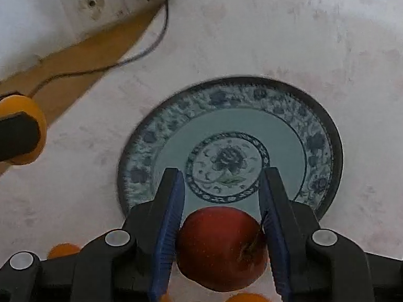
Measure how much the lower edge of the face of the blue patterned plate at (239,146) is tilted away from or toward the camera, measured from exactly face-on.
toward the camera by 35 degrees
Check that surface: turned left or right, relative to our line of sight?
left
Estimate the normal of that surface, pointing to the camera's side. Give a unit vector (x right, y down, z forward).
(-0.26, -0.55, -0.79)
